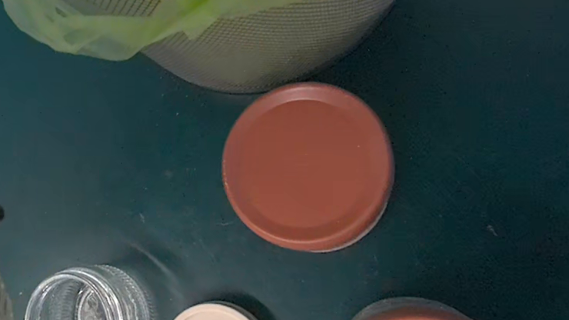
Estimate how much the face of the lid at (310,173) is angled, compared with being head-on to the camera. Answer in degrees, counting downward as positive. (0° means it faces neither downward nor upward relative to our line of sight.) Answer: -7
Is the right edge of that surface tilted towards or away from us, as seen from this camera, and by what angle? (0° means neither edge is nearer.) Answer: Towards us by 6 degrees
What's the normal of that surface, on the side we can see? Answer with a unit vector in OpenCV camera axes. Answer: (-0.14, -0.15, -0.98)
